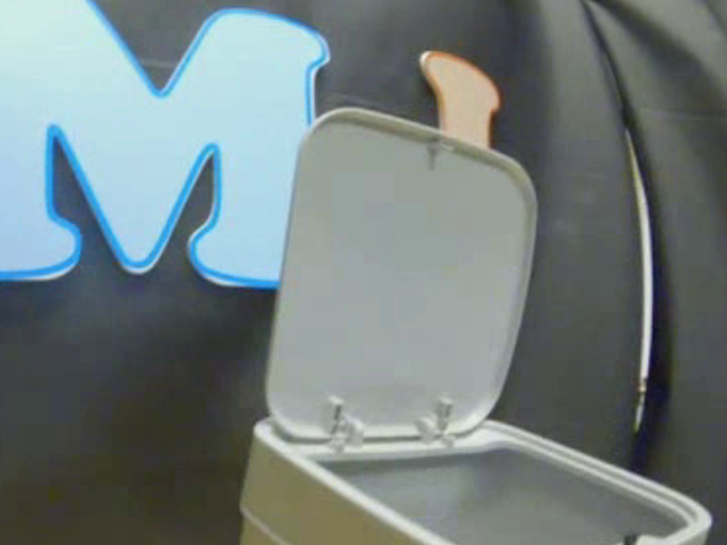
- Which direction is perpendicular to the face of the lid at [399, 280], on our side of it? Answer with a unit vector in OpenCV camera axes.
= (0.65, 0.16, -0.74)
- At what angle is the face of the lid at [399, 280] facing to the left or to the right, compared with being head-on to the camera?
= 44 degrees right
